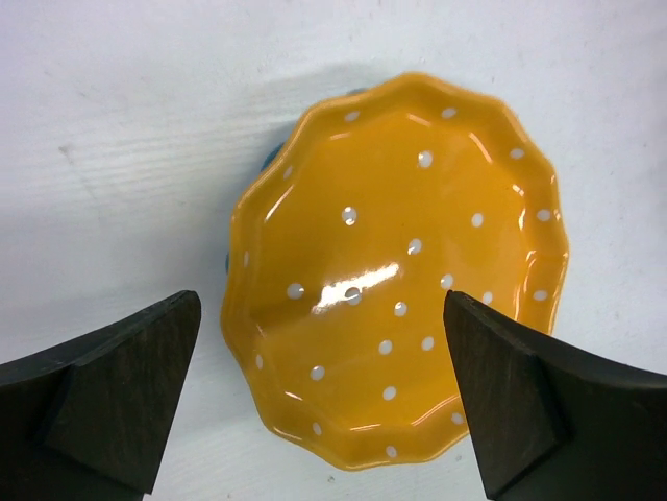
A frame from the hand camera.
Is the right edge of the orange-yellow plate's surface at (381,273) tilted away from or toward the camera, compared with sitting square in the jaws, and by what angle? 22 degrees away
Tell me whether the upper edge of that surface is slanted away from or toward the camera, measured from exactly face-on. toward
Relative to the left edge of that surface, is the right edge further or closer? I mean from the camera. further
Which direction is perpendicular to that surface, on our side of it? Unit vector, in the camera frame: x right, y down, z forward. x=0.37, y=0.16, z=-0.92
